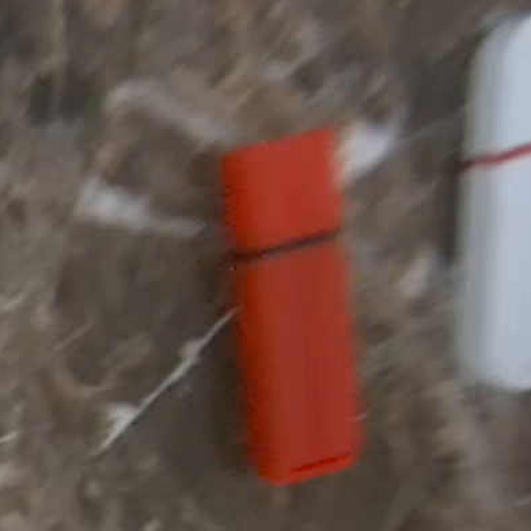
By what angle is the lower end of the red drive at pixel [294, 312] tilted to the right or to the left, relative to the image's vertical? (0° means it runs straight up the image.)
Right by 6 degrees.

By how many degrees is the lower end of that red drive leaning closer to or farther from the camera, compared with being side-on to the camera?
Farther by 10 degrees.

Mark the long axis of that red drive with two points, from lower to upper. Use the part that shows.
[311, 482] and [276, 139]

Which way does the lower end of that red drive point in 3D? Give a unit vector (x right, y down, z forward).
(0.14, 0.98, 0.14)

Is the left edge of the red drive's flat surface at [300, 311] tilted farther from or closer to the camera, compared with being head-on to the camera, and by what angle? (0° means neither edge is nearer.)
Closer by 37 degrees.

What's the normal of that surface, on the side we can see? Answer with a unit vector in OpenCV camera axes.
(0.57, 0.03, -0.82)

